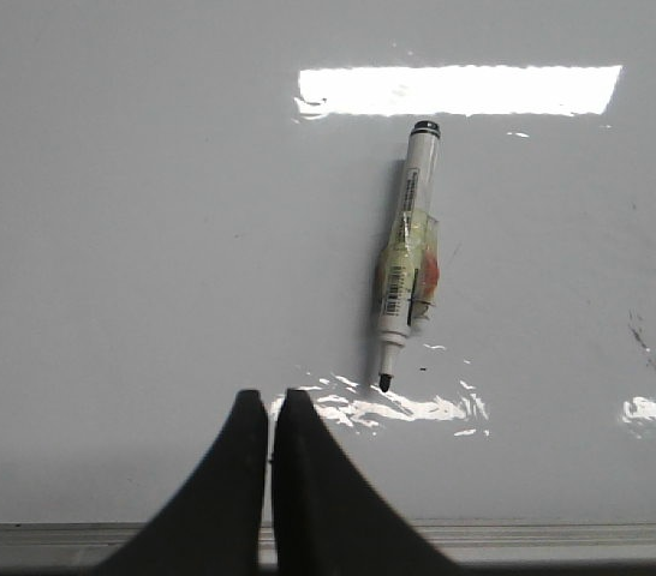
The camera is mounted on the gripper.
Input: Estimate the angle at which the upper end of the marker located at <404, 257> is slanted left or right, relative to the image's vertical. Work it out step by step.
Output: Ends: upper <425, 121>; lower <383, 391>
Result: right by 9 degrees
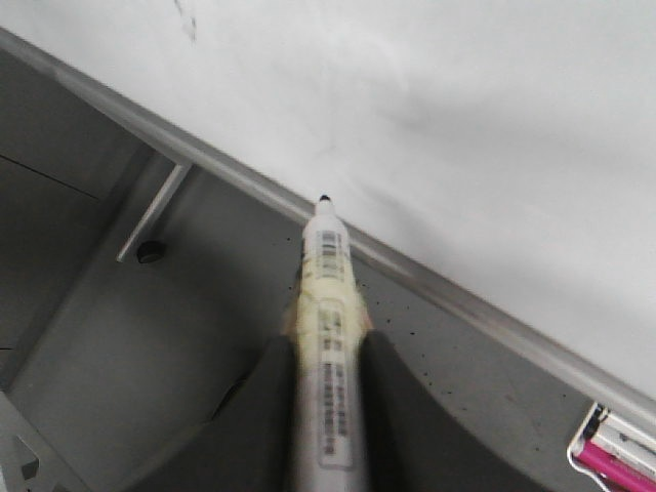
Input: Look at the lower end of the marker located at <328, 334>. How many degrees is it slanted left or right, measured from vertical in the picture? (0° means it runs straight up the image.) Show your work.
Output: Ends: lower <330, 491>; upper <326, 196>
Result: right by 1 degree
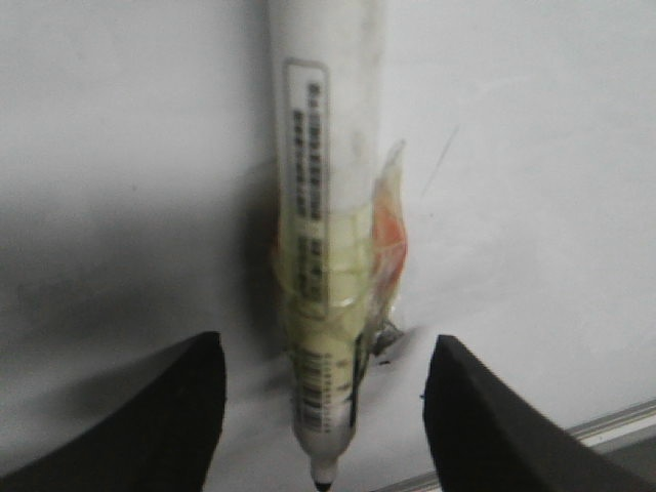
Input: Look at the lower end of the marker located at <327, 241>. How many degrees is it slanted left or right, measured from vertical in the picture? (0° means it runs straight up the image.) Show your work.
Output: Ends: lower <329, 490>; upper <324, 0>
Result: right by 1 degree
